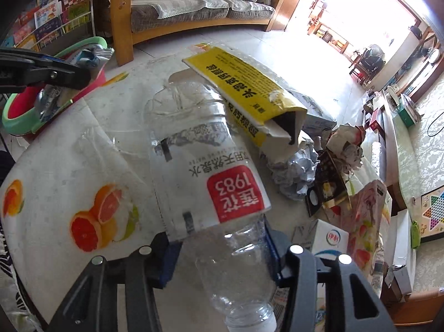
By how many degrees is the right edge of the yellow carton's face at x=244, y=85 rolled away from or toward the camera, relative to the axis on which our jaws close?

Toward by 6 degrees

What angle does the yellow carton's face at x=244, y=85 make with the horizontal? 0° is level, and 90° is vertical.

18 degrees

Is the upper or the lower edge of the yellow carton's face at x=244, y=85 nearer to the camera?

Lower

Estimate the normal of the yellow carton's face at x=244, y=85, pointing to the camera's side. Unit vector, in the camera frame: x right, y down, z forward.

(-0.10, -0.44, -0.89)

